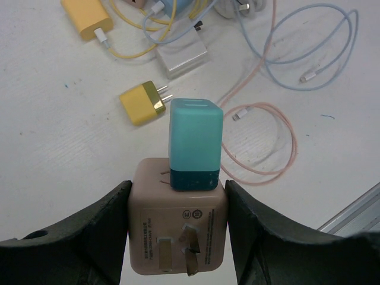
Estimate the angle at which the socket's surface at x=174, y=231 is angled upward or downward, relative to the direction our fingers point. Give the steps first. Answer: Normal (right, down, forward): (0.10, 0.26, -0.96)
Fingers: (0.00, -0.74, 0.67)
Result: upward by 33°
